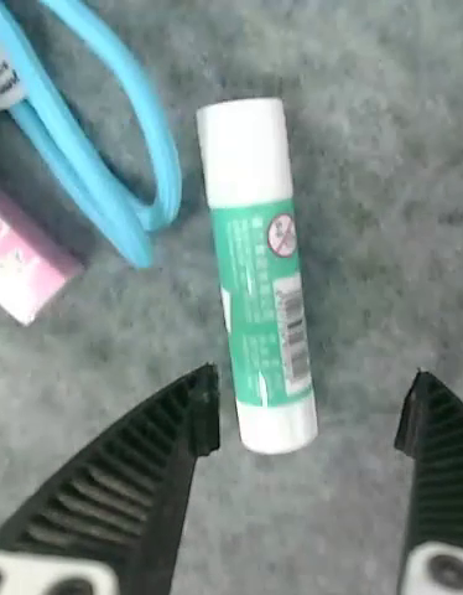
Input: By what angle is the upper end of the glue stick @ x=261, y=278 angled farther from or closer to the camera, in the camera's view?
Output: Closer by 10 deg.
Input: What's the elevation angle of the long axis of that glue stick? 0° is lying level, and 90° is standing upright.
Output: 0 deg.
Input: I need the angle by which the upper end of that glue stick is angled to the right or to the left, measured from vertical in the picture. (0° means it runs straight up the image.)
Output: Left by 8 deg.
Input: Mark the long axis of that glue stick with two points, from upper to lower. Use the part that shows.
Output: x=236, y=100 and x=285, y=452
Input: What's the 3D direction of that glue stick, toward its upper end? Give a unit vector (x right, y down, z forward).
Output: [-0.15, -0.97, -0.18]
